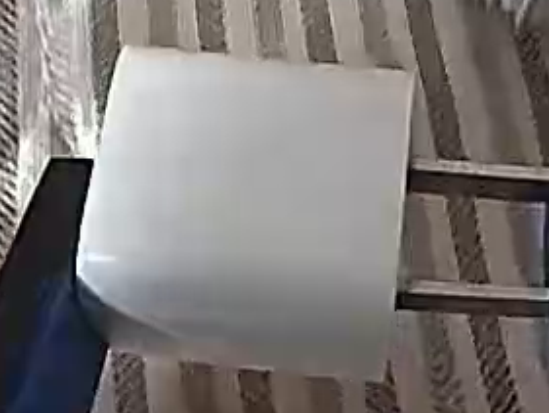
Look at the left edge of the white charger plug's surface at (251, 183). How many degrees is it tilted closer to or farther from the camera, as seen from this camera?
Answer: Farther by 3 deg
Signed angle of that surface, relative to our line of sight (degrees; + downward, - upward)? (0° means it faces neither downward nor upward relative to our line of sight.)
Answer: -18
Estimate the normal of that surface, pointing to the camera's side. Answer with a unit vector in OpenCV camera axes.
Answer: [-0.03, -0.29, -0.96]
